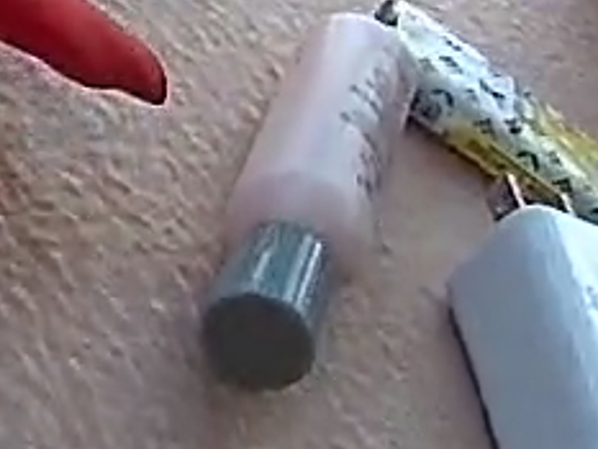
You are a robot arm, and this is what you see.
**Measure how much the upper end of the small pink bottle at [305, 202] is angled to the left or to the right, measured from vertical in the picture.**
right by 20 degrees

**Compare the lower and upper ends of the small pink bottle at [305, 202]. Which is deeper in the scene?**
upper

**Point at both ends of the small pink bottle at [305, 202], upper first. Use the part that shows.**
[370, 18] and [234, 385]

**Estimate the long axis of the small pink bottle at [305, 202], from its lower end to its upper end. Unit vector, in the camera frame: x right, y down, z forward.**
(0.26, -0.63, 0.74)

